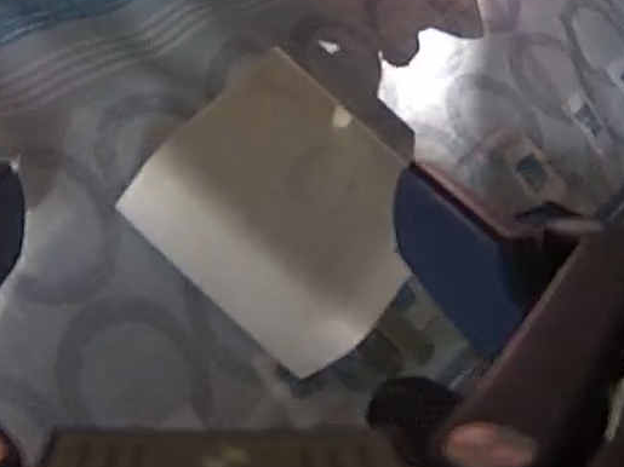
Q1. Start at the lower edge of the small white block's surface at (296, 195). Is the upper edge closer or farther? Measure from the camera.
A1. Farther

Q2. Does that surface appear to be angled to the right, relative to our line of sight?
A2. Yes

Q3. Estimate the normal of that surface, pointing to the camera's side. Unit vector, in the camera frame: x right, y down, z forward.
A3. [0.43, -0.35, -0.83]

